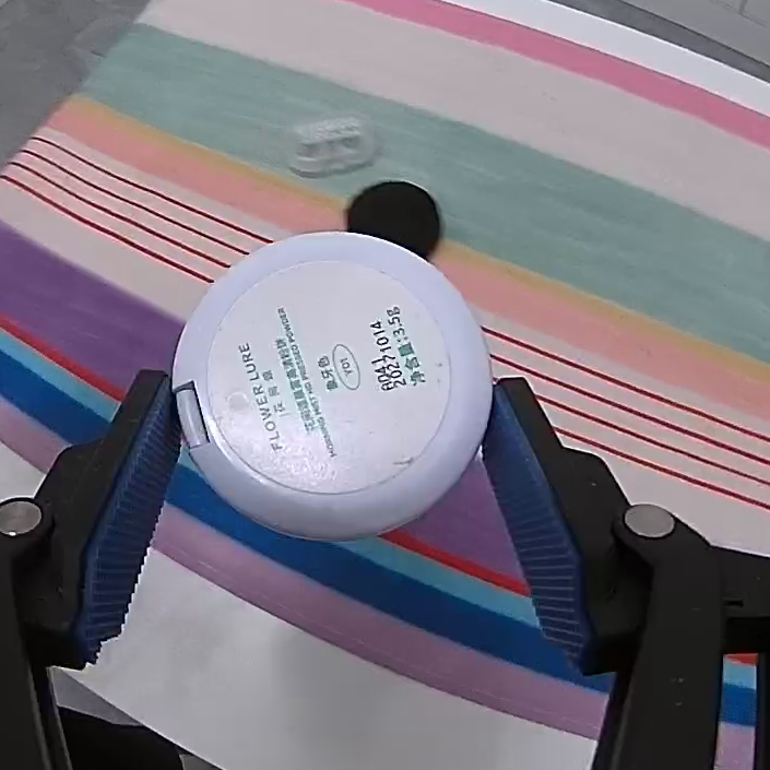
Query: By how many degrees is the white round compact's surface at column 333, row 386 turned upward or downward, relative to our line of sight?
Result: 13° up
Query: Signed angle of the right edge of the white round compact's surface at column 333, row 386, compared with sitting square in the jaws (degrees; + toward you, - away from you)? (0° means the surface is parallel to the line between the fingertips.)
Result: 2
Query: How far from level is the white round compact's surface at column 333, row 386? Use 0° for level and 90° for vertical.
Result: 6°
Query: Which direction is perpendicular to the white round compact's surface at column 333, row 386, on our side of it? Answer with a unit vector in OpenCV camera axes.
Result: (0.05, -0.23, -0.97)
